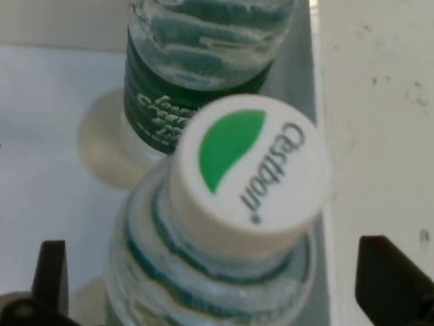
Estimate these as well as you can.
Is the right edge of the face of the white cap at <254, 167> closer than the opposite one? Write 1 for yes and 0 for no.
0
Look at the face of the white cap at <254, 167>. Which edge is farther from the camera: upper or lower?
The upper edge
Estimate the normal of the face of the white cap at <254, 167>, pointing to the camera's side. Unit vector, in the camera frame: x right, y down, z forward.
[0.16, -0.39, -0.91]
